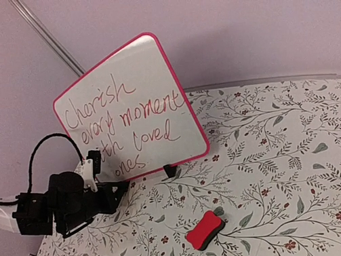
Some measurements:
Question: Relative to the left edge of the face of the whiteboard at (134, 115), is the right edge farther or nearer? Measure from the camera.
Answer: nearer

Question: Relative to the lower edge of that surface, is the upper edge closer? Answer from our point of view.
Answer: yes

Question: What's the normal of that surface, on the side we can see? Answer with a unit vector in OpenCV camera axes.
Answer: [-0.29, 0.39, -0.87]

